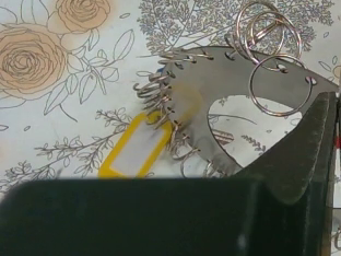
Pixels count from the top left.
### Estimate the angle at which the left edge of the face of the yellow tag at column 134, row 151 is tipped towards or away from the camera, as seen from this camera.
0°

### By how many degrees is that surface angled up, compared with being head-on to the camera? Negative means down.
4

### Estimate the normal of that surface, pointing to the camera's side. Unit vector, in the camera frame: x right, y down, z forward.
[0.07, -0.11, -0.99]

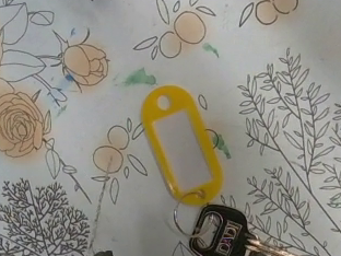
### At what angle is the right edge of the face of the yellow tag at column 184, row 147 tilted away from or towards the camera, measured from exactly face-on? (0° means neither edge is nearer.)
7° towards

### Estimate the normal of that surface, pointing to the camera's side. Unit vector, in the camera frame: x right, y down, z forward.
[-0.16, -0.01, -0.99]

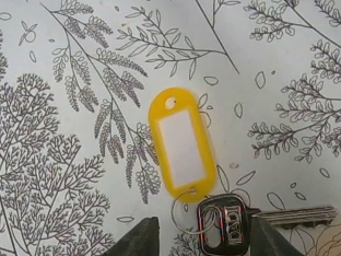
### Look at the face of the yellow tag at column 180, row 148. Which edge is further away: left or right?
left

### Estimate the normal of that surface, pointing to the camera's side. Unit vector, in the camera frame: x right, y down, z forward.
[-0.33, -0.24, -0.91]

